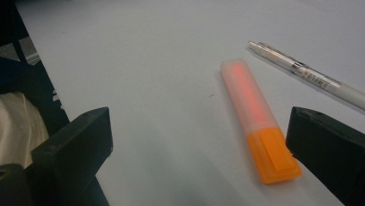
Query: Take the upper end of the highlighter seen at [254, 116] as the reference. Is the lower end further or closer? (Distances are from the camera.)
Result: closer
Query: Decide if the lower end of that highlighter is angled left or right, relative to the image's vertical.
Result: right
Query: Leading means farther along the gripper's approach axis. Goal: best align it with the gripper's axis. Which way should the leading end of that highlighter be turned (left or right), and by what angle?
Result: turn it right by 9 degrees
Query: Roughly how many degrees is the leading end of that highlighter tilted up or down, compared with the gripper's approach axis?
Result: up by 37 degrees
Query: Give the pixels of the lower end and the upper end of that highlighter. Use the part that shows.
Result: [281, 182] and [231, 58]
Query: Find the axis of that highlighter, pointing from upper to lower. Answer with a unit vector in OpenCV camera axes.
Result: x=0.13, y=0.81, z=-0.57
